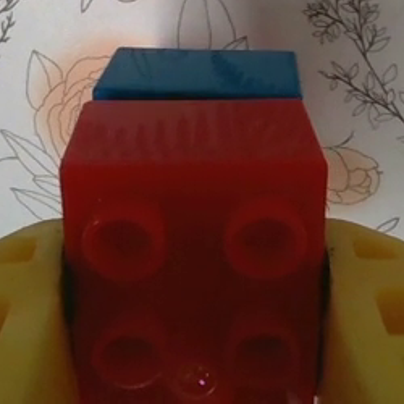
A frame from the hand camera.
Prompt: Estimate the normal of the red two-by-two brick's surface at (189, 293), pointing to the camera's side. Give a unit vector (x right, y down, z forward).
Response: (0.02, 0.42, -0.91)

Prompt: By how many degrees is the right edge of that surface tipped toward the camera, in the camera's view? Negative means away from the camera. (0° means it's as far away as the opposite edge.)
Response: 0

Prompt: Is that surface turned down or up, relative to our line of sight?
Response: Down

